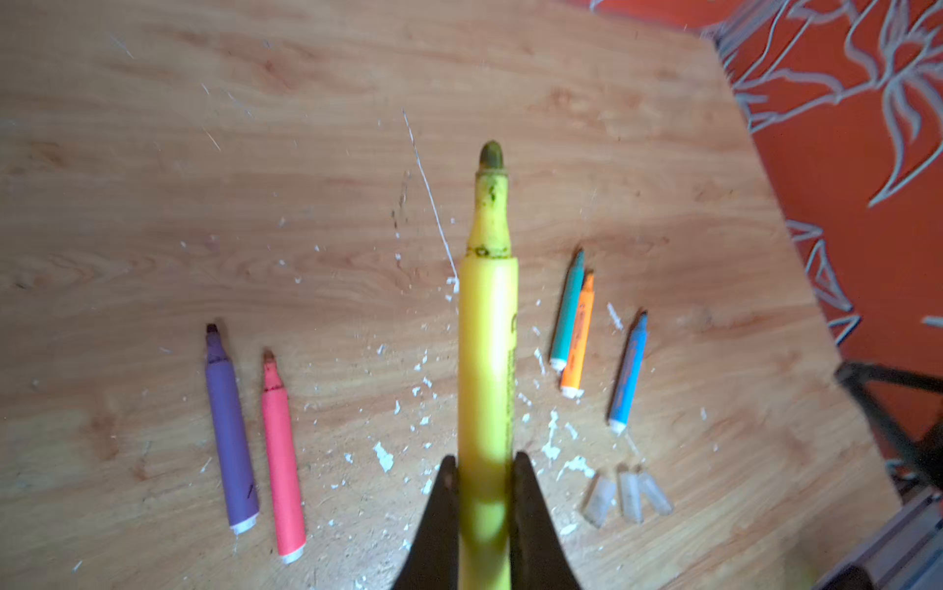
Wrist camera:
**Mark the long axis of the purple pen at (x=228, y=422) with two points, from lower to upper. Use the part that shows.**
(x=246, y=530) and (x=211, y=323)

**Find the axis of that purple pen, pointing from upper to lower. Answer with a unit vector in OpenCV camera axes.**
(0.31, 0.94, -0.16)

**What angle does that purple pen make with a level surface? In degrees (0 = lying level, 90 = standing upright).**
1°

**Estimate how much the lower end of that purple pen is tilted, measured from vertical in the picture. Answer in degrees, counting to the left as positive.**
-9

